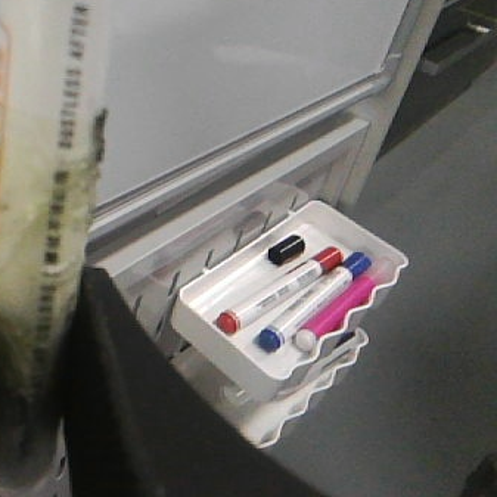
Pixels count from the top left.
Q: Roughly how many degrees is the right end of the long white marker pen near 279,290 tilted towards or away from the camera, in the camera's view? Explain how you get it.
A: Ends: right 340,251; left 219,328
Axis, left to right (right, down, forward): x=0.60, y=-0.36, z=0.71
Result: Away from the camera by 46 degrees.
